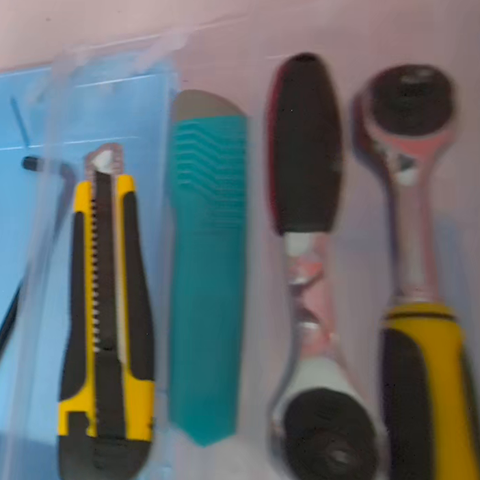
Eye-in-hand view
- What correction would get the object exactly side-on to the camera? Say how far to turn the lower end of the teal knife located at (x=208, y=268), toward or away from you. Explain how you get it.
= Ends: lower (x=206, y=445); upper (x=210, y=86)
Axis, upper to lower (right, down, forward): x=0.03, y=0.92, z=-0.39
Result: Turn it 22 degrees away from me
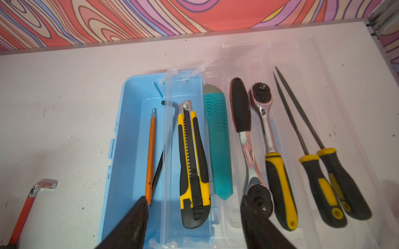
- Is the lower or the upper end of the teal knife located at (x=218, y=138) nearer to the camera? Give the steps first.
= Ends: lower (x=224, y=200); upper (x=213, y=82)
Axis, upper to lower (right, down, forward): x=0.06, y=0.95, z=-0.32
Result: Lower
